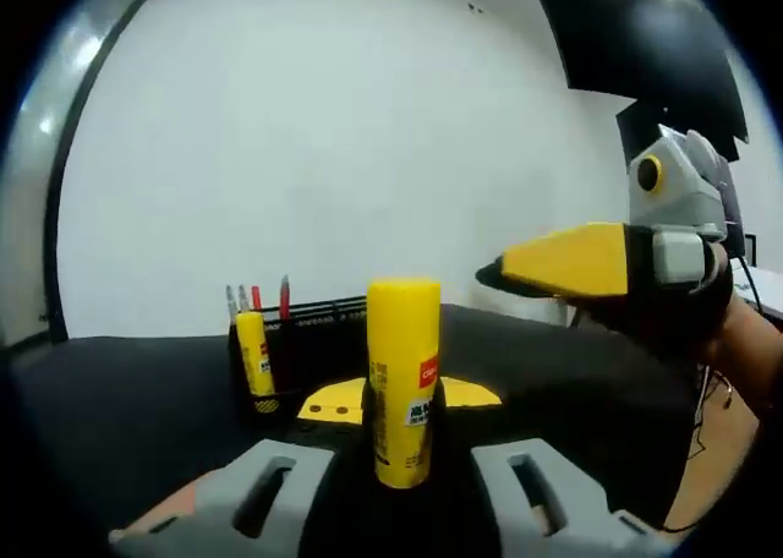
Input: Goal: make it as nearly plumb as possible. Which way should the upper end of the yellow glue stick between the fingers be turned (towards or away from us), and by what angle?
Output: Turn it 1 degree towards us
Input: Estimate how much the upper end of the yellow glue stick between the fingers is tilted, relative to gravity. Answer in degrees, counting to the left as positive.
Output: -3
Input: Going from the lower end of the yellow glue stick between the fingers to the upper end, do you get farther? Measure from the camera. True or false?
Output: False
